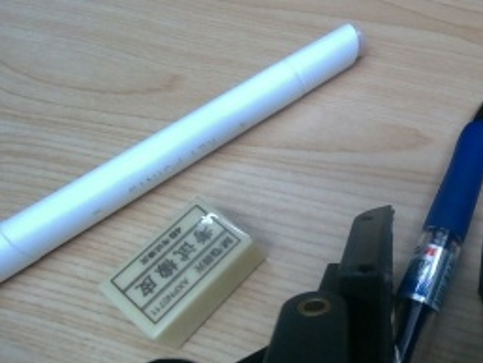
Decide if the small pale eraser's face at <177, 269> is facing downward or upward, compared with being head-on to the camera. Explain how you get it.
Normal (right, down, forward): (-0.28, -0.51, -0.81)
Result: Up.
